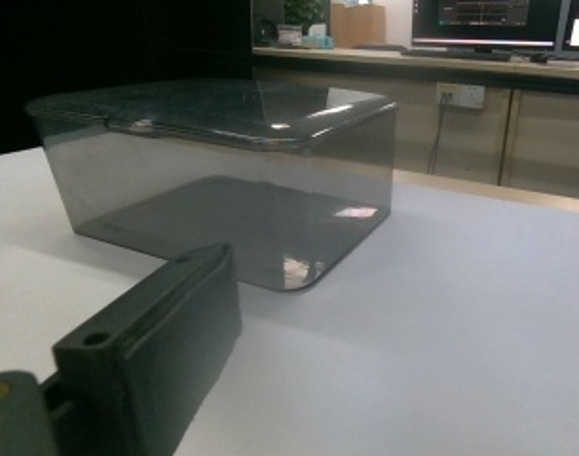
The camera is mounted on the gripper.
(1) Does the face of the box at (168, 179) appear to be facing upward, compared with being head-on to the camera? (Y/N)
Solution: N
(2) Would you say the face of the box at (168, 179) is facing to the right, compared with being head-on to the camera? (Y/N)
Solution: N
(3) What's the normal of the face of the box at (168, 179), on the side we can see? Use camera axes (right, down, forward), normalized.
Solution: (-0.57, 0.40, -0.72)
